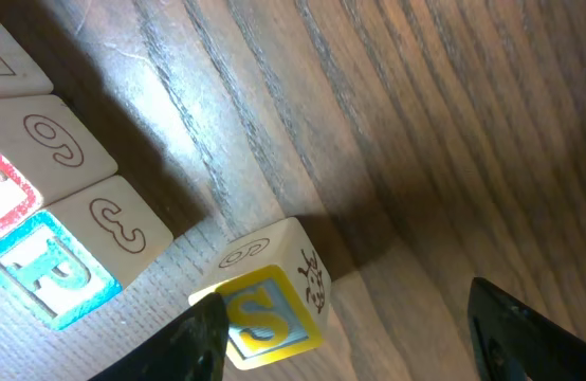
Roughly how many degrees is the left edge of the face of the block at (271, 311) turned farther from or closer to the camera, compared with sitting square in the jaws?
2 degrees closer.
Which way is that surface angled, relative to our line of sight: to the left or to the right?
Left.
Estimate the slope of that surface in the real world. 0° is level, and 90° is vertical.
5 degrees.
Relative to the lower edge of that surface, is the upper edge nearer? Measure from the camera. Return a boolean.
True
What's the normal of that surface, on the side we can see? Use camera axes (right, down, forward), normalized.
[-0.10, 0.27, -0.96]
